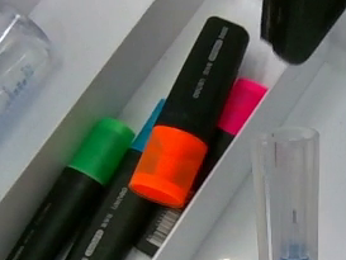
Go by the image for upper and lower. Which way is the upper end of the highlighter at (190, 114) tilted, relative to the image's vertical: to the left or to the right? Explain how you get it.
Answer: Ends: upper (233, 22); lower (150, 200)
Result: Right.
